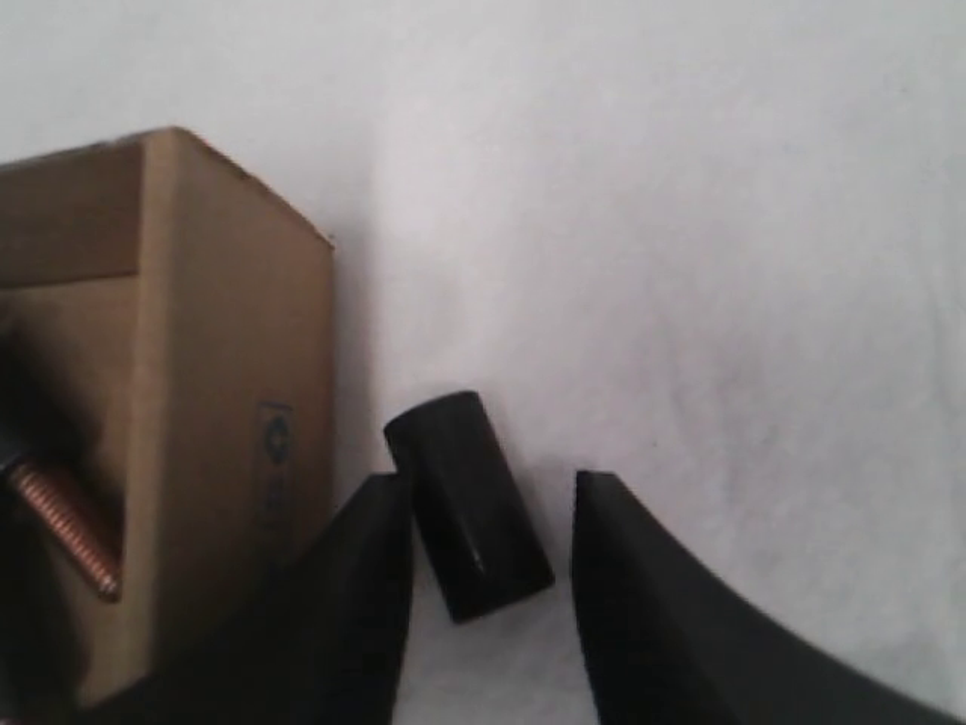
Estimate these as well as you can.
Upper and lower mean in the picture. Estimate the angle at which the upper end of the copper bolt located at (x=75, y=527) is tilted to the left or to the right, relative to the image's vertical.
35 degrees to the left
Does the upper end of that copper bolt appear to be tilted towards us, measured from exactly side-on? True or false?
false
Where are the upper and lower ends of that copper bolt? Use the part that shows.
(x=27, y=458) and (x=123, y=595)
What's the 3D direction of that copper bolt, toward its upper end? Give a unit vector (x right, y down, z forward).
[-0.67, -0.72, 0.20]
